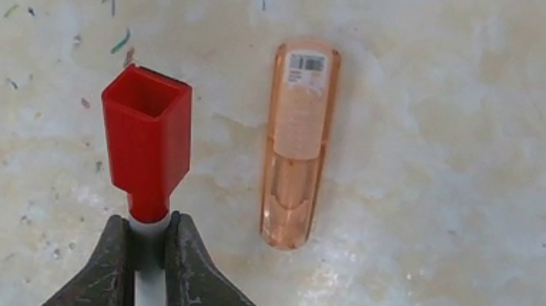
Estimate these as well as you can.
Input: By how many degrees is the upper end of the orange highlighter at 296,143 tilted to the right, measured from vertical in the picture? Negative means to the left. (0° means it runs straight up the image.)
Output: 10
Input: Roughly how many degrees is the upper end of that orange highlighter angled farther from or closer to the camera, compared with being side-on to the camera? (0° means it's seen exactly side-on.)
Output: 0 deg
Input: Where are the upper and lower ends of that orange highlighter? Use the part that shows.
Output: 314,38 and 279,248
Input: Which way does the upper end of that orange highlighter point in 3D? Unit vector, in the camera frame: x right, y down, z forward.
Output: x=0.16, y=-0.99, z=-0.02
